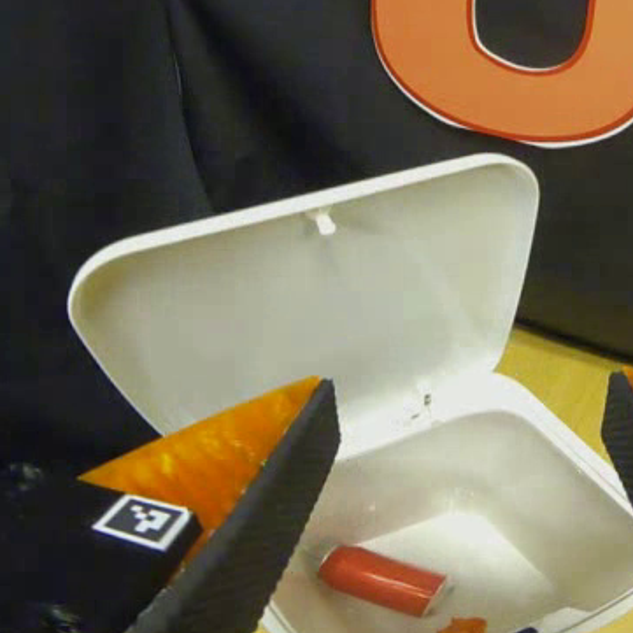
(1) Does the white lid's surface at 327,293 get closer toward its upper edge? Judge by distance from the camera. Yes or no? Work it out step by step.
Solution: Normal (right, down, forward): (0.37, 0.70, -0.61)
Result: yes
